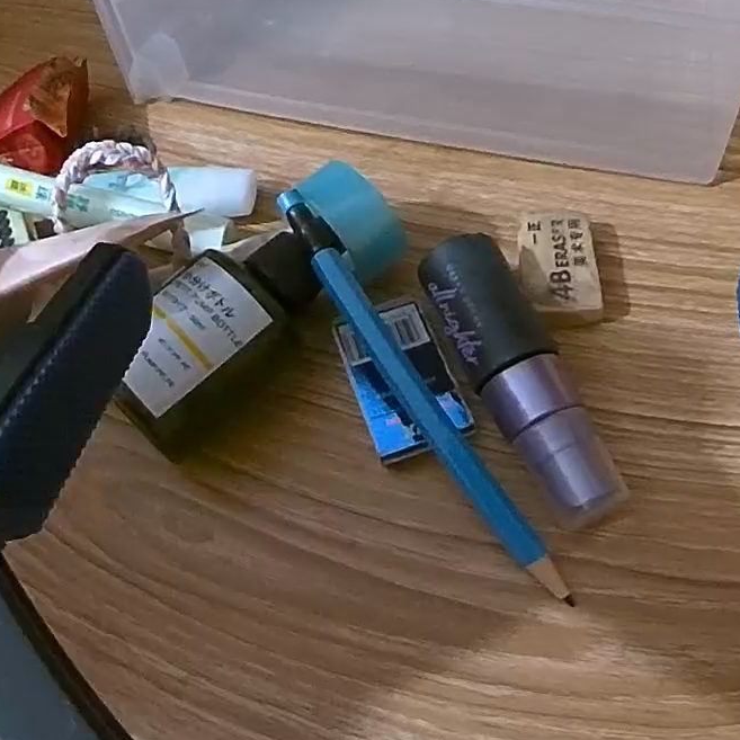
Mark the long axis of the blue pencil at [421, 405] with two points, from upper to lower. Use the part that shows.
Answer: [285, 192] and [570, 604]
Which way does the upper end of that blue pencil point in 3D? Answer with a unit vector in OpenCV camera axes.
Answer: (-0.51, -0.82, 0.25)
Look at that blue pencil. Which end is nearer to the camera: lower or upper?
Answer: lower
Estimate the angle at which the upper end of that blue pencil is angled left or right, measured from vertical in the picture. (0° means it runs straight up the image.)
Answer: left by 35 degrees
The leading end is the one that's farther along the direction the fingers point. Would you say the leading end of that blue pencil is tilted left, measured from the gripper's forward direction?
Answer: yes
